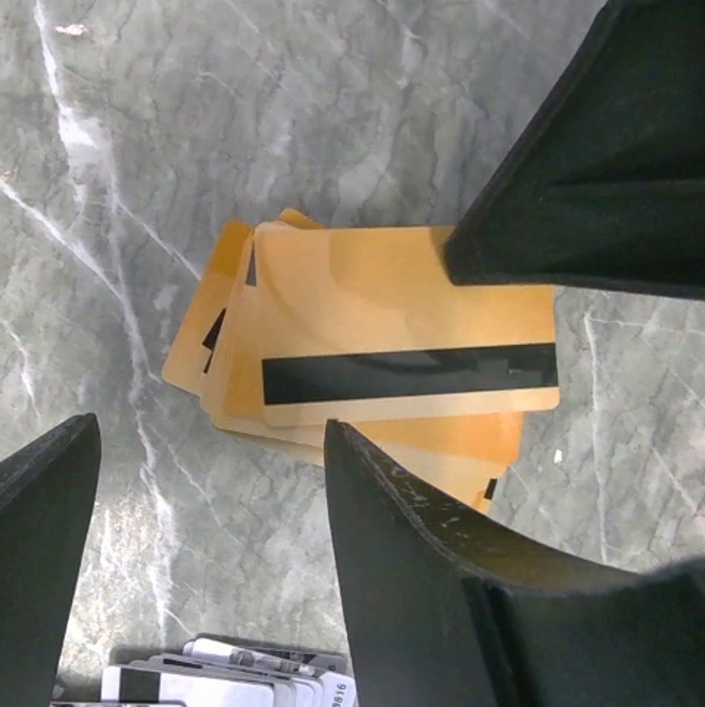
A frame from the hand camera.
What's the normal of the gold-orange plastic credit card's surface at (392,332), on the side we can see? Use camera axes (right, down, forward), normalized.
[0.25, -0.02, -0.97]
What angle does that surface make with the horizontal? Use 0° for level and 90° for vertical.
6 degrees.
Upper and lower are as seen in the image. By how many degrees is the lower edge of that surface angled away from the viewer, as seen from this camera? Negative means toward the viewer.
-3
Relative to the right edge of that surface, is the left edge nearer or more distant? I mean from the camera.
Nearer.
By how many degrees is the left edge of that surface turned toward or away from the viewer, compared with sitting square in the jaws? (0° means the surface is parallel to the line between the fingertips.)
Toward by 4 degrees.
